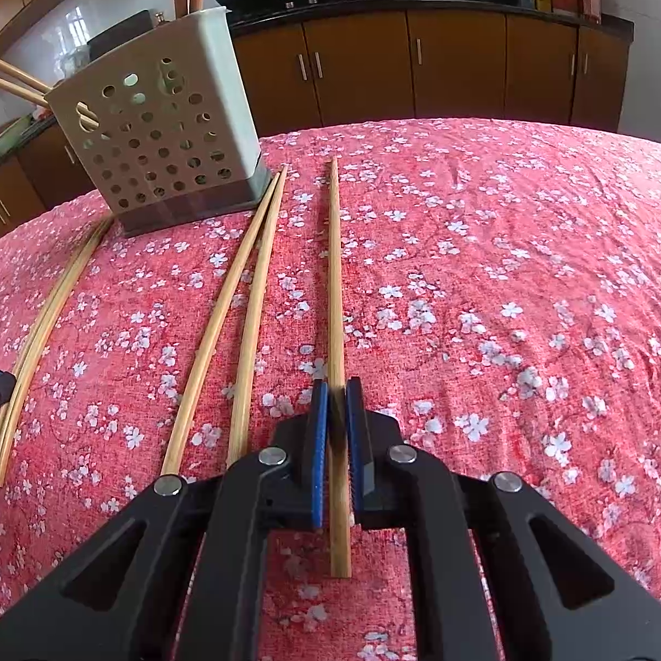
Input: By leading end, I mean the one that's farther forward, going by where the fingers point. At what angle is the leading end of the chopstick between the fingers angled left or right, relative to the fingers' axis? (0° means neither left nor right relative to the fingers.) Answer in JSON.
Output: {"direction": "left", "degrees": 1}
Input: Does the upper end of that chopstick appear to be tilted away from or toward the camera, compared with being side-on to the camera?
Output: Away
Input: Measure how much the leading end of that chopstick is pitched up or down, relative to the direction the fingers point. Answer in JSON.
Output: {"direction": "up", "degrees": 35}
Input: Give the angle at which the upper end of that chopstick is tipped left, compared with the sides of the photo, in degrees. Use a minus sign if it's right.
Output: 1
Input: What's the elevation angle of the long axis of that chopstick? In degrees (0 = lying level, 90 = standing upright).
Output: 0 degrees
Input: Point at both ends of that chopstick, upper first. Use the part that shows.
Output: <333, 156> and <340, 577>
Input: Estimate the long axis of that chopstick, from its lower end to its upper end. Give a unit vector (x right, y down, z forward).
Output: [0.00, -0.81, 0.59]
